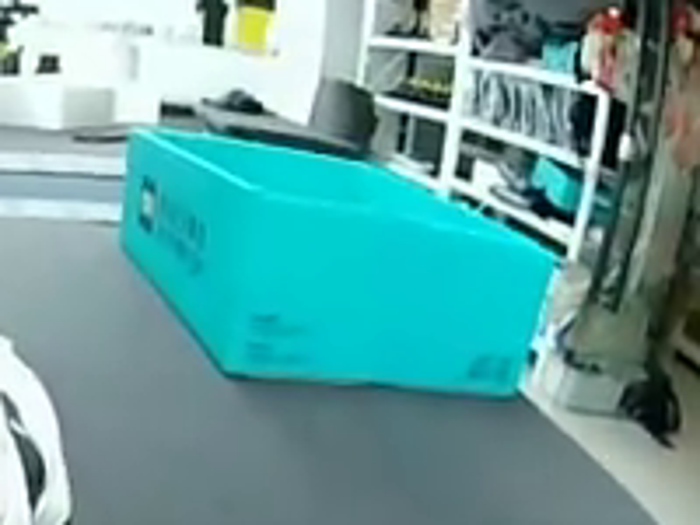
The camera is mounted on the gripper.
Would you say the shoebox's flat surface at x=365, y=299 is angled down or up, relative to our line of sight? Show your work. Normal (right, down, forward): (0.47, 0.30, -0.83)
Result: down
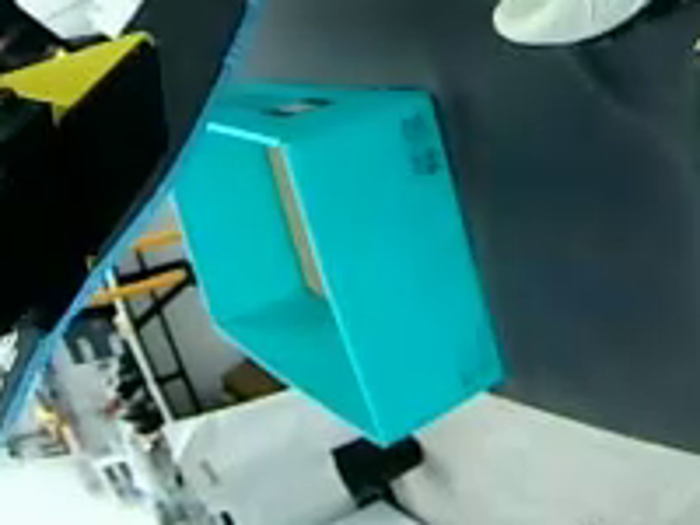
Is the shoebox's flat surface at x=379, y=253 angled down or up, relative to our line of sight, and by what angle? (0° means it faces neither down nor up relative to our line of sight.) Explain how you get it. Normal (right, down, forward): (0.54, 0.19, -0.82)
Result: down by 12 degrees
